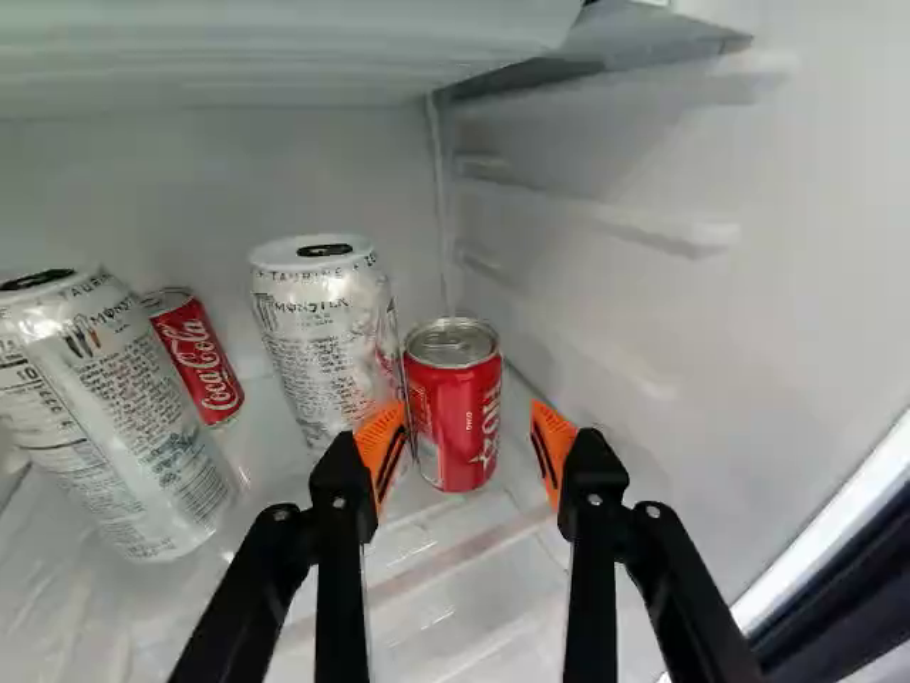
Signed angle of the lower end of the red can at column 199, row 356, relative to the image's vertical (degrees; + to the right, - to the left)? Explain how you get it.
Ends: lower column 230, row 417; upper column 166, row 288
Result: 27
